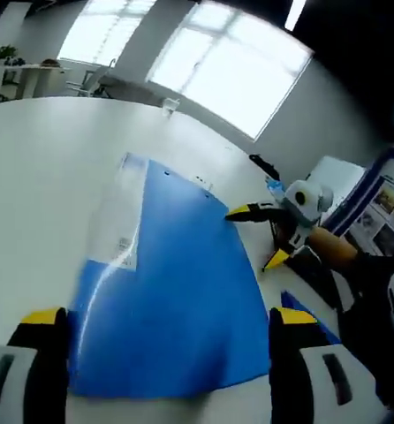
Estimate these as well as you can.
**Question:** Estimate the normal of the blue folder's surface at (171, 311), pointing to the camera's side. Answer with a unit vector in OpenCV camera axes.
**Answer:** x=0.53, y=-0.72, z=-0.44

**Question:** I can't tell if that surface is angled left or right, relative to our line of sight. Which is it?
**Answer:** right

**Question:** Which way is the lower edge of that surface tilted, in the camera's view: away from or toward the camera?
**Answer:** toward

